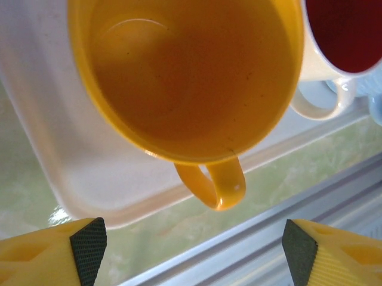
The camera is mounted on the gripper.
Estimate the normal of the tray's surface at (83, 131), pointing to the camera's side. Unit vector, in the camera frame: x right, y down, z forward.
[0.40, 0.13, -0.91]
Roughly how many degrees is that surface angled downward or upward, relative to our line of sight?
5 deg downward
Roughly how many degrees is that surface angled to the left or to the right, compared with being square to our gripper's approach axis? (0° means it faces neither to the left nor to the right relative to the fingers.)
26 deg to the right
